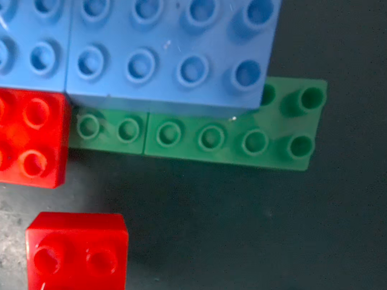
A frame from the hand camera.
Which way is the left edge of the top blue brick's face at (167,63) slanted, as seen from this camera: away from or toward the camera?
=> Toward the camera.
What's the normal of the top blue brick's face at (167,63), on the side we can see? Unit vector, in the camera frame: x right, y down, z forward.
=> (0.34, -0.06, -0.94)
